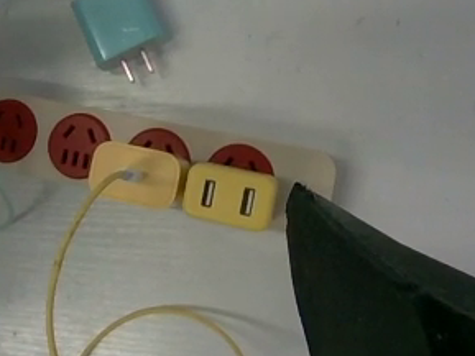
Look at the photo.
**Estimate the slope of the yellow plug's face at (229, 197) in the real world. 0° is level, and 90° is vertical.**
1 degree

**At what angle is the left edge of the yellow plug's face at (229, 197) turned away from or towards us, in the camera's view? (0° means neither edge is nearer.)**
4 degrees away

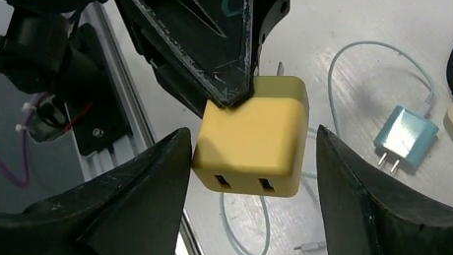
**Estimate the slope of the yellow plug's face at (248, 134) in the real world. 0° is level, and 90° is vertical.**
11 degrees

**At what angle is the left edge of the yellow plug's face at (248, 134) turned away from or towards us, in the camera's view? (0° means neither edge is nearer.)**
13 degrees away

